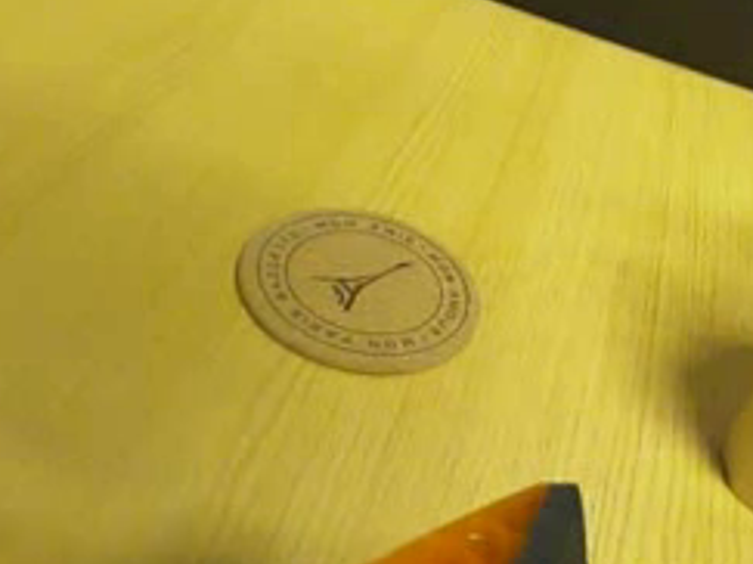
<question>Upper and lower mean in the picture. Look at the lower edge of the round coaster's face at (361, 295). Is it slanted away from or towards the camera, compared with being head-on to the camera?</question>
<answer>towards</answer>
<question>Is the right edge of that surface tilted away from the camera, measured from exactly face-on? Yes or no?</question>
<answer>yes</answer>
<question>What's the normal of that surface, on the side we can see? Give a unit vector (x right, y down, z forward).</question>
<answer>(0.19, -0.70, -0.68)</answer>
